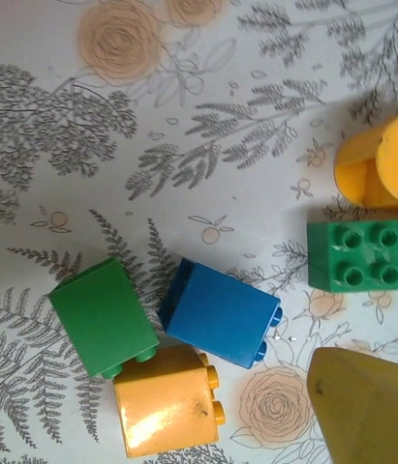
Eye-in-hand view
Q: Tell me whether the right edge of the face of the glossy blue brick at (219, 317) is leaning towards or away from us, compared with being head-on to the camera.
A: away
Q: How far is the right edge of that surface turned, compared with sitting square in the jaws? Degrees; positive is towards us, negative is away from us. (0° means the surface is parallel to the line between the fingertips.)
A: -1
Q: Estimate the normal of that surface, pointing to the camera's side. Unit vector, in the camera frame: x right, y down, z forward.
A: (0.20, -0.02, -0.98)
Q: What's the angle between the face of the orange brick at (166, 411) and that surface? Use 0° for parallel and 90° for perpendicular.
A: 4 degrees
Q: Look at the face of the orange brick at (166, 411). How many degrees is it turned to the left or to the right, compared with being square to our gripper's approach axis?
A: 2 degrees right
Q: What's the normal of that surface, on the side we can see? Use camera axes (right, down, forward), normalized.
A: (0.21, 0.04, -0.98)
